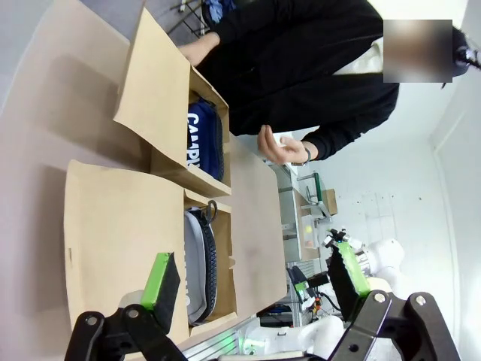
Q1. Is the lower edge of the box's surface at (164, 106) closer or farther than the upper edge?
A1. Closer

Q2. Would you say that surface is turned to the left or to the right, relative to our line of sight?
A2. To the right

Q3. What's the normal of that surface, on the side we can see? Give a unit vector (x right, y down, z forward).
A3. x=0.96, y=-0.14, z=-0.26

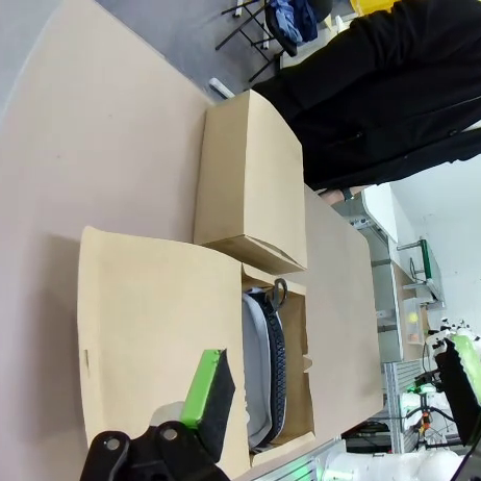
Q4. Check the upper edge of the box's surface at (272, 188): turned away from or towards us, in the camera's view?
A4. Away from us

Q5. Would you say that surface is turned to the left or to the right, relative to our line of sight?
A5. To the right

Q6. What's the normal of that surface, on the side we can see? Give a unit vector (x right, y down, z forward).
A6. x=0.81, y=-0.17, z=-0.56

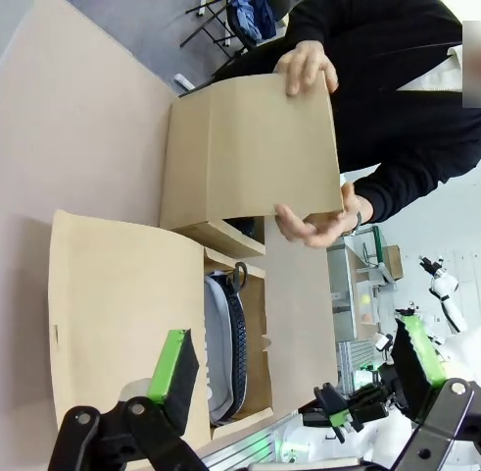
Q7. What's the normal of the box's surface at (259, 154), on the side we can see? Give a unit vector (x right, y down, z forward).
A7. x=-0.22, y=-0.22, z=-0.95

